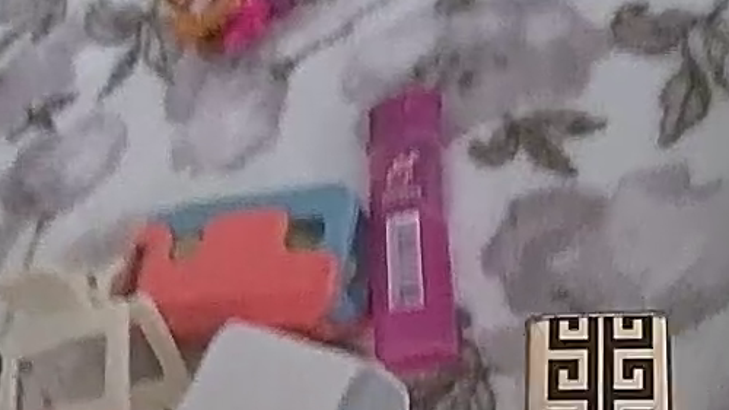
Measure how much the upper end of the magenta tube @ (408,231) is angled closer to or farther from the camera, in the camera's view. farther by 36 degrees
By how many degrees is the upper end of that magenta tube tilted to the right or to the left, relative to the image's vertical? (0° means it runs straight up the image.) left by 3 degrees
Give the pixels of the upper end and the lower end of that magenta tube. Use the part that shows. (401,87) and (417,375)
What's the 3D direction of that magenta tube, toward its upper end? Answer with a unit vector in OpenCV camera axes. x=-0.02, y=-0.80, z=0.60
